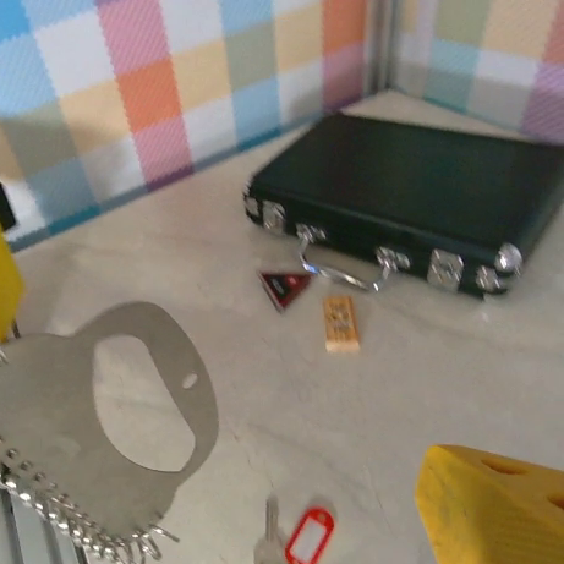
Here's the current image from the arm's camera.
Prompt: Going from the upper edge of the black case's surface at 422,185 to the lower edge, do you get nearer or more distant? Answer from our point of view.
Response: Nearer.

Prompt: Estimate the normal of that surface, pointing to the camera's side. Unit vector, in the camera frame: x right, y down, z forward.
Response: x=-0.06, y=-0.72, z=-0.69

